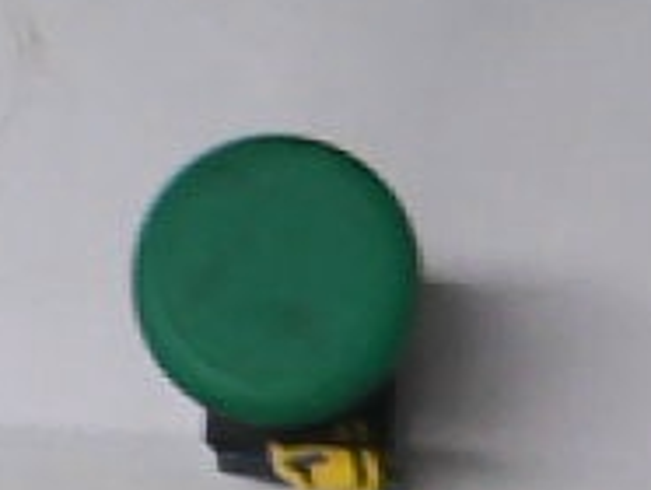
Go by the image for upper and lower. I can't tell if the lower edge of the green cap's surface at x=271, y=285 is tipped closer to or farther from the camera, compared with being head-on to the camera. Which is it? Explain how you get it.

Normal (right, down, forward): x=-0.04, y=-0.30, z=-0.95
Result: closer

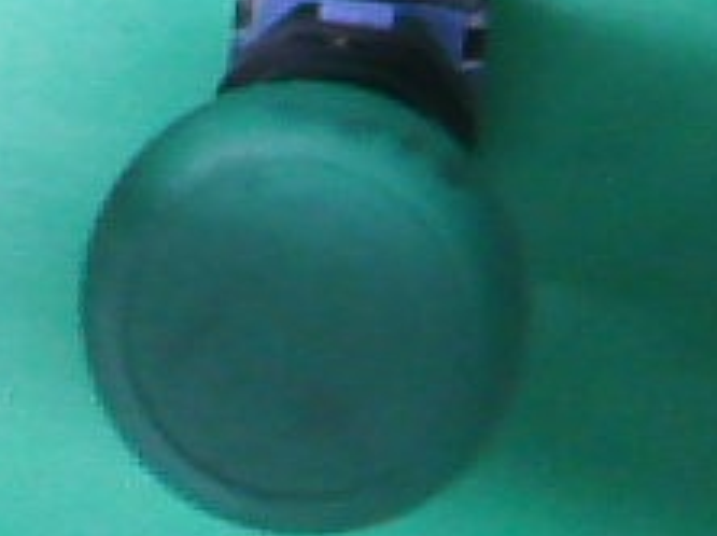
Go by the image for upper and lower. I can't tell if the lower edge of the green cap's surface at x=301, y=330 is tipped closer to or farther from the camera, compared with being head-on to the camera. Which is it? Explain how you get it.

Normal (right, down, forward): x=-0.04, y=0.35, z=-0.94
Result: farther

